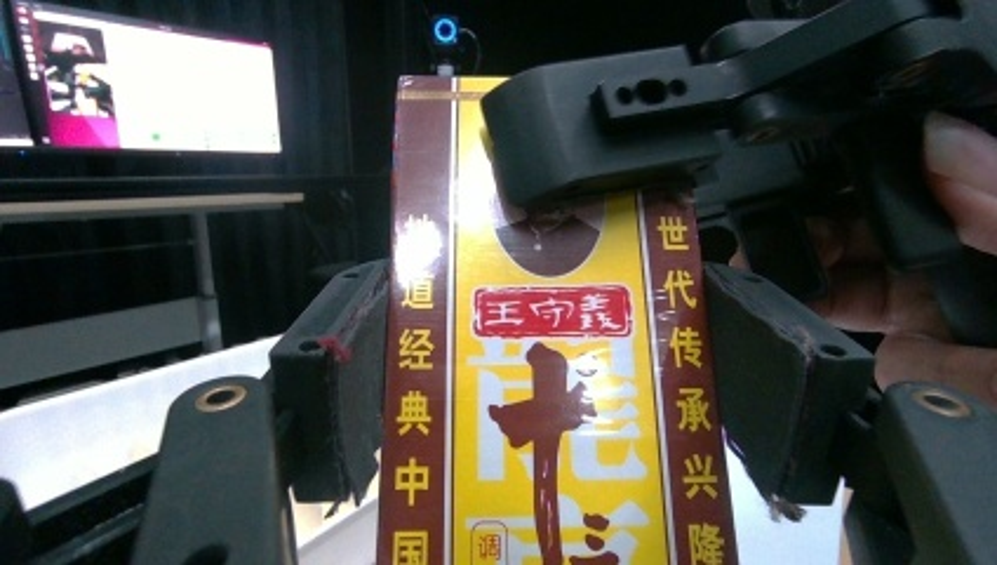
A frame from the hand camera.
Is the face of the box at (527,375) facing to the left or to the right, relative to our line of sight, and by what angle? 4° right.
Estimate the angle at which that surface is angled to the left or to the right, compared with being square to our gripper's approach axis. 1° right.
